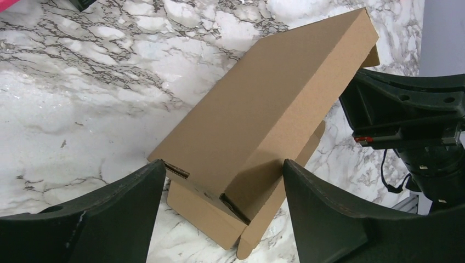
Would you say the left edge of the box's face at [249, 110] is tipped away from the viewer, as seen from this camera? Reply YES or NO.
YES
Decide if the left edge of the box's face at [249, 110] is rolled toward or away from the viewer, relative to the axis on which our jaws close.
Away
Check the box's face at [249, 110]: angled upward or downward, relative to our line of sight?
Up
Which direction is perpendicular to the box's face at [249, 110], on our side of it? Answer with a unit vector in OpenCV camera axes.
[-0.54, -0.68, -0.49]
